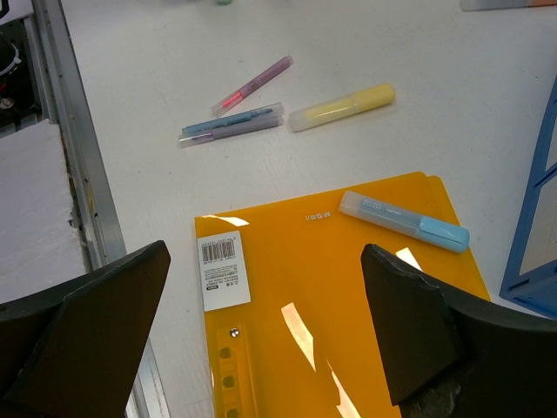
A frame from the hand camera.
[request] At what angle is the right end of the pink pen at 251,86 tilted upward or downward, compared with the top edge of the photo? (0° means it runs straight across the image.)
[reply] up by 35°
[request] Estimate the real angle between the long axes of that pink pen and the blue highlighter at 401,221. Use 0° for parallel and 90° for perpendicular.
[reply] 65°
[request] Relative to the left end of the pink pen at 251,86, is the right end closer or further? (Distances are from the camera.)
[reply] further
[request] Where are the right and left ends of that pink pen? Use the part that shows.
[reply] 291,58 and 212,114
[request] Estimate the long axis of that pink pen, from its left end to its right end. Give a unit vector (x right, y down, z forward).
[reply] [0.76, -0.62, 0.18]
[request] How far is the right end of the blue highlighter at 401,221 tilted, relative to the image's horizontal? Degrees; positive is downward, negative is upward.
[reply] 20
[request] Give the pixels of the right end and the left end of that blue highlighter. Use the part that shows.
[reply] 468,245 and 342,199
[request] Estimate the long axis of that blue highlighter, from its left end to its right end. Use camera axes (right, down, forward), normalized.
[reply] [0.89, 0.34, -0.29]
